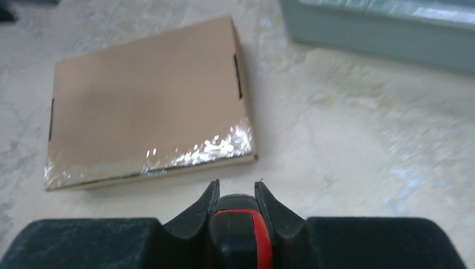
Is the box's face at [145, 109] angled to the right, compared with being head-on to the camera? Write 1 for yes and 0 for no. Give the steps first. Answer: Normal (right, down, forward): (-0.21, -0.26, -0.94)
Result: 0
